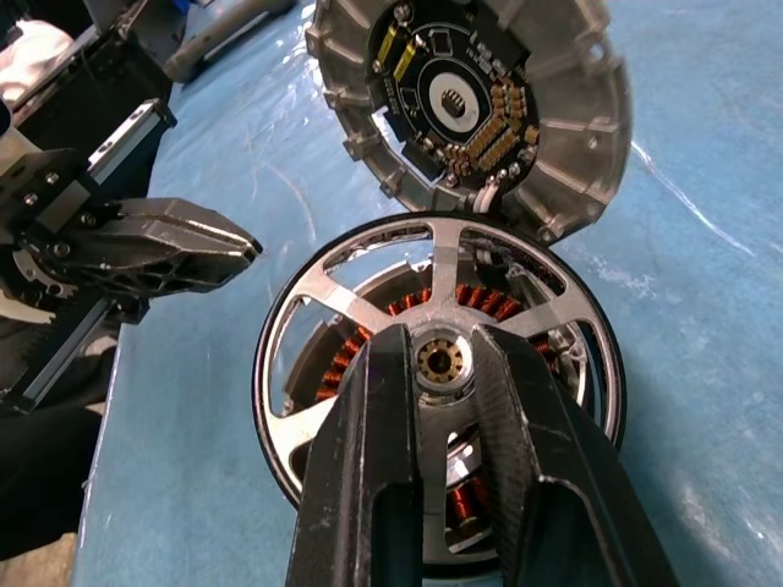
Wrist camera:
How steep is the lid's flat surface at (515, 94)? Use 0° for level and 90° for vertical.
69°

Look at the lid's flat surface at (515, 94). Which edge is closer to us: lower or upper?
the upper edge

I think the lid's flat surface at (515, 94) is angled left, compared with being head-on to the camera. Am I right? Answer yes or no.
yes

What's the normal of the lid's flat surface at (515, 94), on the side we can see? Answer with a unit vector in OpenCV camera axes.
[-0.73, 0.53, -0.42]

